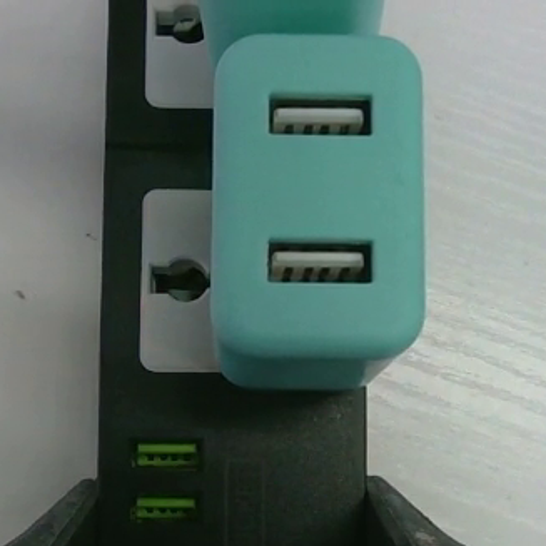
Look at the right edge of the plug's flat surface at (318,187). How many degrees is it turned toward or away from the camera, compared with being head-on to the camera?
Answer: away by 4°
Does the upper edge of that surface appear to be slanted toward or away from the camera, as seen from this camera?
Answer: away
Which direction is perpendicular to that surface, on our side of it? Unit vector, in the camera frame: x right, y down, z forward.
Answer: x=0.01, y=-0.26, z=-0.96
